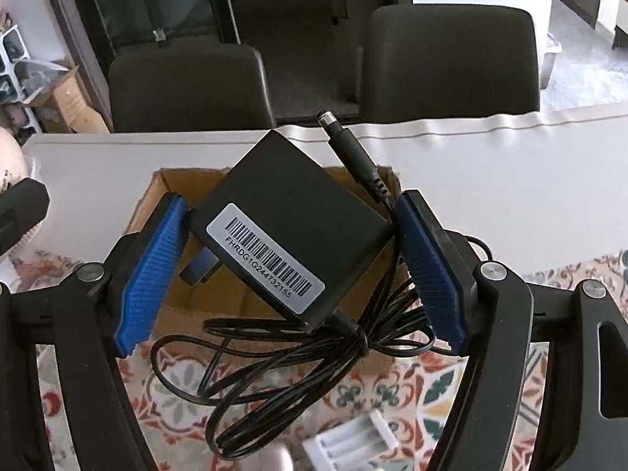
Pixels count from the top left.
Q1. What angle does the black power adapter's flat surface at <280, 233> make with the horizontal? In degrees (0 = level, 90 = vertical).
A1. 24°

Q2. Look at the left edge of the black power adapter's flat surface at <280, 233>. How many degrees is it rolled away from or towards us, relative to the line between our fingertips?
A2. Away by 7°

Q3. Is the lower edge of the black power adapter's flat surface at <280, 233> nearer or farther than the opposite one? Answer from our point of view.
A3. Nearer

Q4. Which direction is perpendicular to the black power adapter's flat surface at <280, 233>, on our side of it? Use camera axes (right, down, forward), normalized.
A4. (-0.06, -0.21, -0.98)

